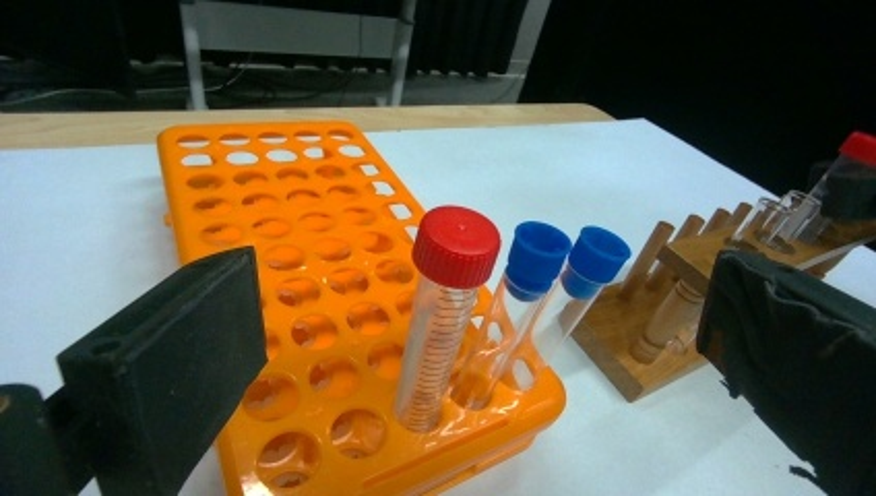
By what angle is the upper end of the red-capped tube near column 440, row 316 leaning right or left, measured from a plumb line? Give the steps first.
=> Ends: upper column 468, row 208; lower column 411, row 431
Axis, lower to upper (right, down, forward): [0.17, -0.77, -0.61]
Up: [0.21, -0.76, -0.61]
Result: 3° left
